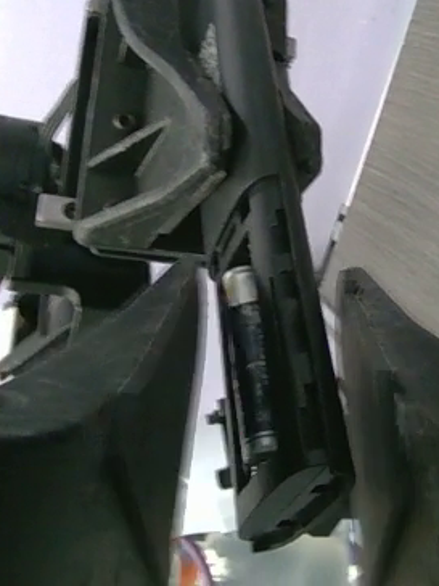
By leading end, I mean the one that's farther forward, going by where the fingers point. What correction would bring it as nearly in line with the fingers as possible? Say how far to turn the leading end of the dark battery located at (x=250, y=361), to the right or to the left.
Turn it 8° right.
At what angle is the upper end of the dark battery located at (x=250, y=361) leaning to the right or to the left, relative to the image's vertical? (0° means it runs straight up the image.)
7° left.
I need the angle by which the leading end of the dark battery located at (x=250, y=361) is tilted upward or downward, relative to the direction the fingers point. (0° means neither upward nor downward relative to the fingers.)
3° up.
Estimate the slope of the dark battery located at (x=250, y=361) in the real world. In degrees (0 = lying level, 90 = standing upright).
3°.
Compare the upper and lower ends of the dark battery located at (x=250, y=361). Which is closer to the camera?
Lower.
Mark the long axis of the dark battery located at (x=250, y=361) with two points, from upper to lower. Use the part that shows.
(x=238, y=267) and (x=262, y=461)
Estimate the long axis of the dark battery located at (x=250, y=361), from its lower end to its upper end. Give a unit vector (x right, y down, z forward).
x=-0.09, y=-0.87, z=0.49
